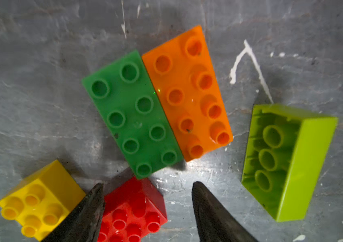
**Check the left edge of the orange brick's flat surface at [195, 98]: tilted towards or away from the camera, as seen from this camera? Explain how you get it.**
Normal (right, down, forward): (0.22, 0.32, -0.92)
Result: Towards

